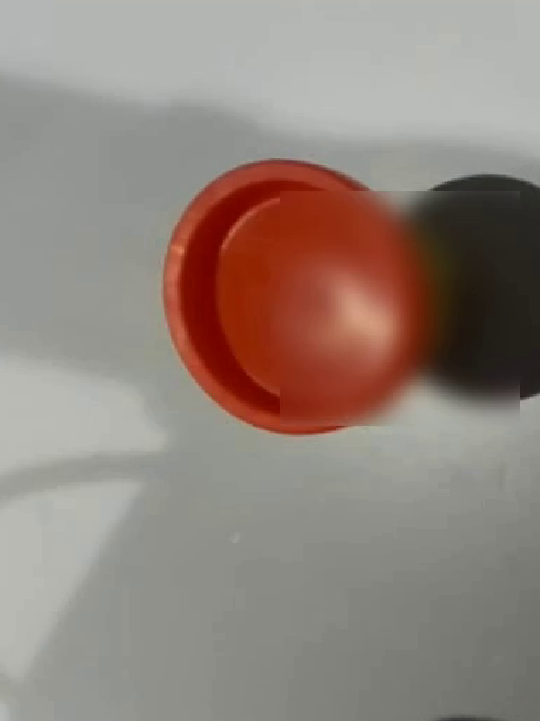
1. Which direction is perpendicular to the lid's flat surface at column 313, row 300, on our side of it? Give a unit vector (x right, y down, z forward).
[-0.52, 0.07, -0.85]
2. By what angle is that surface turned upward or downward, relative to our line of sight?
Downward by 1 degree
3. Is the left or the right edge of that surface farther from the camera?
The left edge
